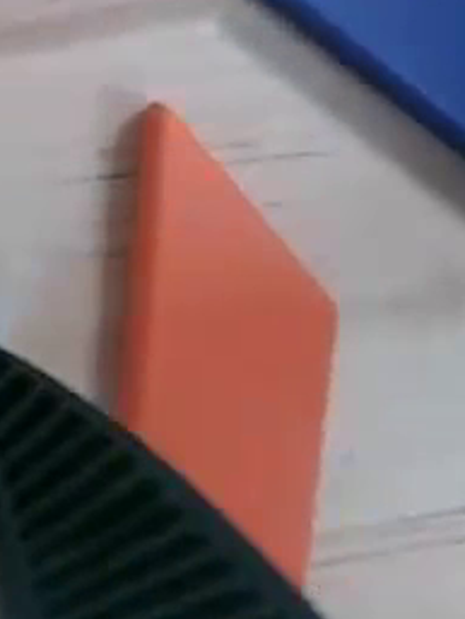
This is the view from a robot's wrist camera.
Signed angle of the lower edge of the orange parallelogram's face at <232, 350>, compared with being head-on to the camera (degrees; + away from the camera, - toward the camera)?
16
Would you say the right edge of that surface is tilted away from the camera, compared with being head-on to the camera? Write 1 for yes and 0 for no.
1
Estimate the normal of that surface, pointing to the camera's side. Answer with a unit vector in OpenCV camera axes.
(0.38, 0.22, -0.90)
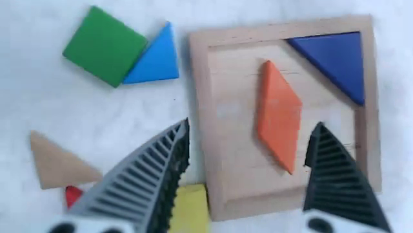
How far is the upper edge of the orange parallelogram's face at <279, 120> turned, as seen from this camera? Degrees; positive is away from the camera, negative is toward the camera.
-8
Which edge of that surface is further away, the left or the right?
the right edge
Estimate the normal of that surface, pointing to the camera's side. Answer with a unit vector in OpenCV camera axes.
(0.28, 0.12, -0.95)
